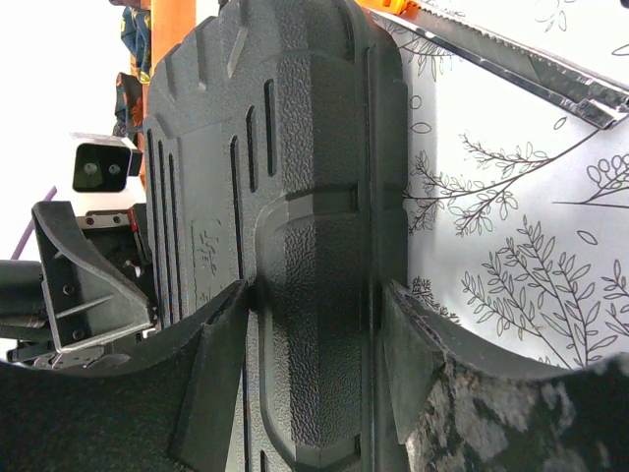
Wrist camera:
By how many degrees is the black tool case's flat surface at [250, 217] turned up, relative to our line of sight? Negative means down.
-5
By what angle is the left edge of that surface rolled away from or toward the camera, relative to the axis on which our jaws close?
away by 50 deg
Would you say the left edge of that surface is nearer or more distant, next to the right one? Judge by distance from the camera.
more distant
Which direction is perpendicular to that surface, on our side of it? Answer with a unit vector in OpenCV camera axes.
x=-0.78, y=0.07, z=-0.62
